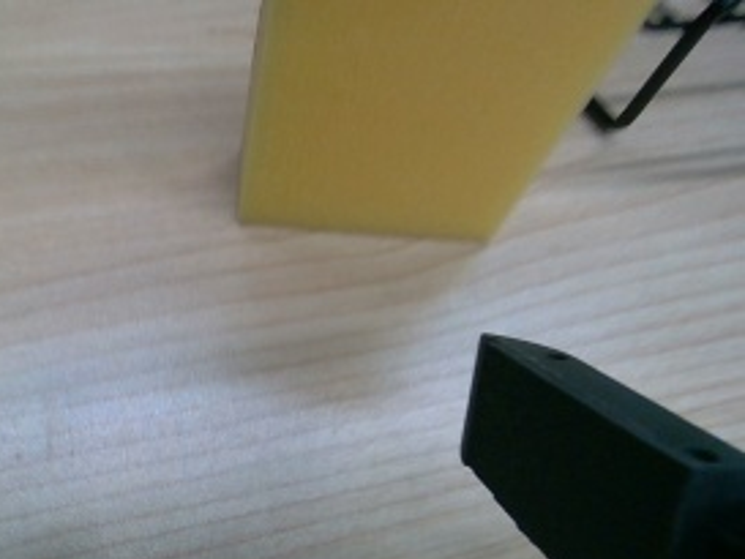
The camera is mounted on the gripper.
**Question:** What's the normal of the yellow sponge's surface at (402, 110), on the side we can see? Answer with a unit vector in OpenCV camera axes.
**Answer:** x=0.11, y=0.76, z=-0.64

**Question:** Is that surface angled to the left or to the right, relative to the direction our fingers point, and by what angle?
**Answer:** left by 7 degrees

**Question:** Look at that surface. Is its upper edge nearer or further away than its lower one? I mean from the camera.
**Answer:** nearer

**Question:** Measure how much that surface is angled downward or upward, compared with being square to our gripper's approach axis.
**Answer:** down by 37 degrees

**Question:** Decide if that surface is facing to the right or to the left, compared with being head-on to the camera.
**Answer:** right

